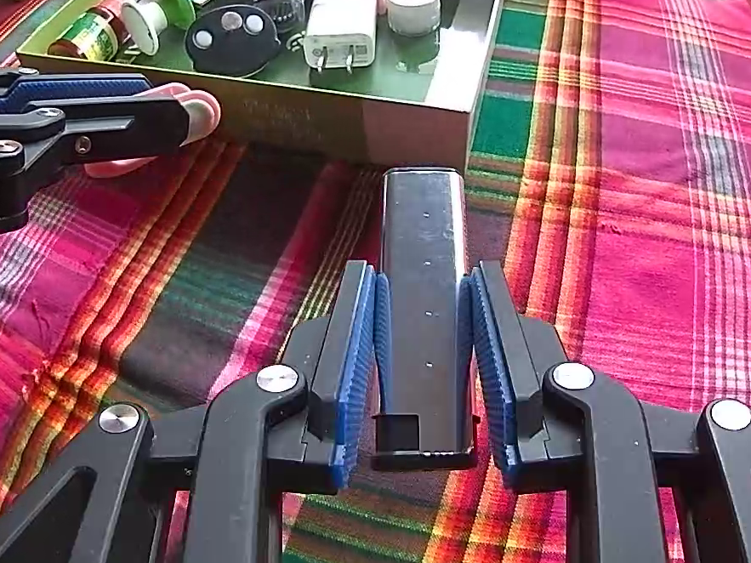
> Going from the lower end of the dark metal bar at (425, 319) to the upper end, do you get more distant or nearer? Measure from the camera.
More distant
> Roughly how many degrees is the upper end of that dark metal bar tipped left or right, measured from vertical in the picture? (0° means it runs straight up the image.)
0 deg
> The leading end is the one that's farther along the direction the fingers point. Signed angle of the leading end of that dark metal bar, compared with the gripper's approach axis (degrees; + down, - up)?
-37
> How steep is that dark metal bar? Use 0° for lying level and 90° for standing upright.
5 deg
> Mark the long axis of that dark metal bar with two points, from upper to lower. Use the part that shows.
(424, 167) and (425, 470)
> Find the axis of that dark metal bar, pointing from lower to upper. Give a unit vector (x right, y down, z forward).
[0.04, -0.92, 0.40]
